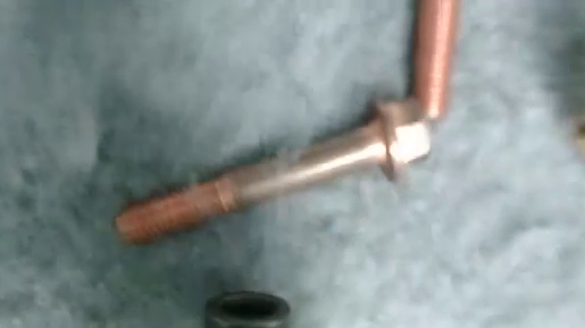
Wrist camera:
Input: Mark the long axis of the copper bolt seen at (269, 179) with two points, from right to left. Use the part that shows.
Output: (427, 125) and (118, 231)
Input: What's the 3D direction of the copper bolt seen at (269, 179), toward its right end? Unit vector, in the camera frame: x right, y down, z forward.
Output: [0.95, -0.32, 0.05]
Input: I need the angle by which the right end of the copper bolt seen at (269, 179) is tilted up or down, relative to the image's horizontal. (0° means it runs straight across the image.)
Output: Up by 19°
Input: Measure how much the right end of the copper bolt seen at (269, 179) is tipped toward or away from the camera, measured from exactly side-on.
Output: 0°
